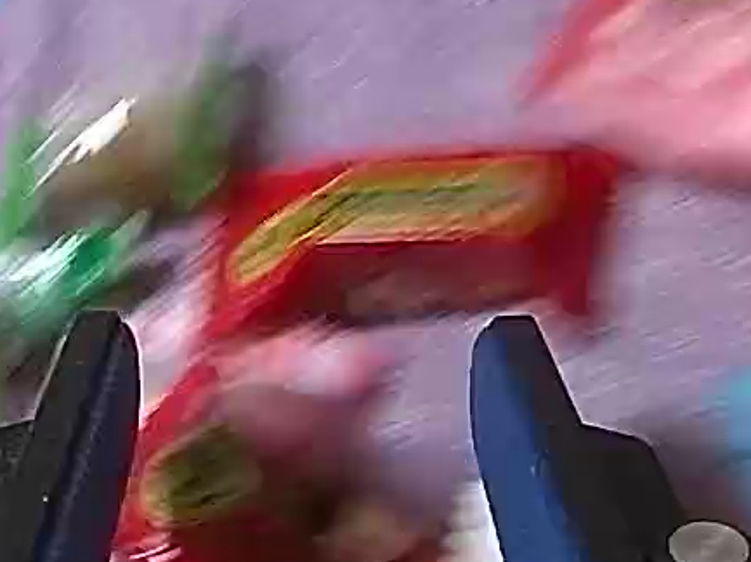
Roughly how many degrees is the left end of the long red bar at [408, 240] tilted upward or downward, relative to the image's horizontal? 7° downward
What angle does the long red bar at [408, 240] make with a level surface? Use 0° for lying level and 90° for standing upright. 2°
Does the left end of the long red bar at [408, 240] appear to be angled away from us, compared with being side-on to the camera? yep
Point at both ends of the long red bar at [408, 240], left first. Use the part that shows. [188, 263] and [627, 211]
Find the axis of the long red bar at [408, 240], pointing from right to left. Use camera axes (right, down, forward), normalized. x=-0.96, y=0.10, z=0.25
